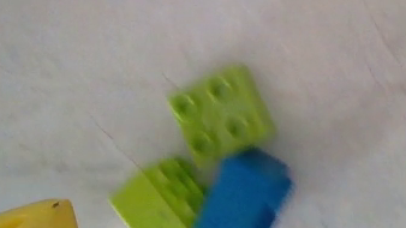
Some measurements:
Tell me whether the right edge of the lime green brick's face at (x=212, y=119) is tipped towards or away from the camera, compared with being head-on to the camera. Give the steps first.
Normal (right, down, forward): [-0.30, 0.08, -0.95]
Result: Towards
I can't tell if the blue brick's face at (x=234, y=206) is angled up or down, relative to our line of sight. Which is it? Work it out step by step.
Normal (right, down, forward): [-0.32, 0.09, -0.94]
Result: Down
